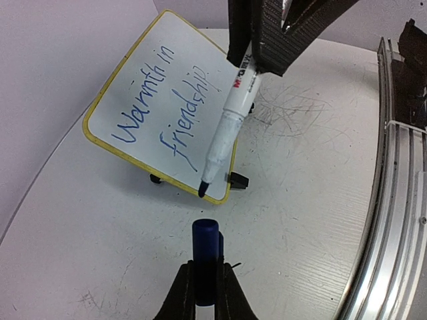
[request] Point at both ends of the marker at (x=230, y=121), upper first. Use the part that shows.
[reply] (x=261, y=46) and (x=199, y=196)
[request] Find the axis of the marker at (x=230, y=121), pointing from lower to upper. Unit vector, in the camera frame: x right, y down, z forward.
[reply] (0.38, -0.91, -0.17)
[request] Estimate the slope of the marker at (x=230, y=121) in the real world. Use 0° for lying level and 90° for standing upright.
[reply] 31°
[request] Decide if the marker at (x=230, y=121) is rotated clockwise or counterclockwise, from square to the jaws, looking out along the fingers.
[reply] Clockwise
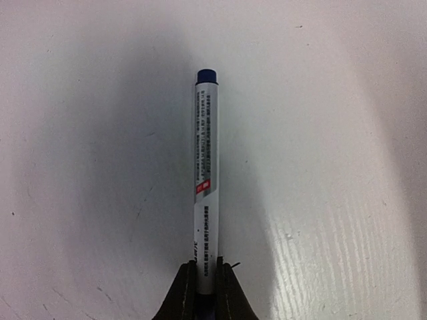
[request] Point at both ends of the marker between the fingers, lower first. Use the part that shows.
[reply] (x=206, y=294) and (x=205, y=69)
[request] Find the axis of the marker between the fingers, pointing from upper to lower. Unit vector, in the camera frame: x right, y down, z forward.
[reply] (0.01, 1.00, -0.07)
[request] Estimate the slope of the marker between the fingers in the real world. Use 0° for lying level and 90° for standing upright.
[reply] 1°
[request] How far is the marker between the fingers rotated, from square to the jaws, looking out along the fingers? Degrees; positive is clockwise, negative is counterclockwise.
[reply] 0
